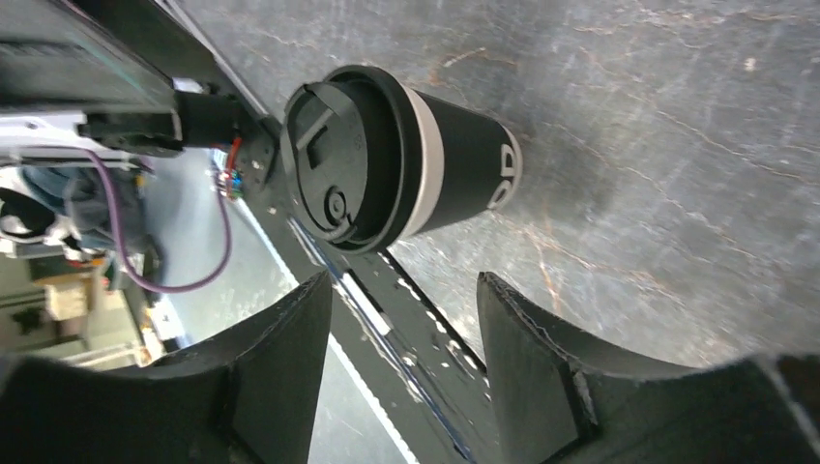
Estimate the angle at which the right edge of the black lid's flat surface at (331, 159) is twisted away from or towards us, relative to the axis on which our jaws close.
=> 45° towards
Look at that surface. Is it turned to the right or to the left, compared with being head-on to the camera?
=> left
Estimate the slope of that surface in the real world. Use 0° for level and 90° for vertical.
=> 3°
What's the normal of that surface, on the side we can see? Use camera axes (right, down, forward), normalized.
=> (-0.71, 0.13, -0.70)
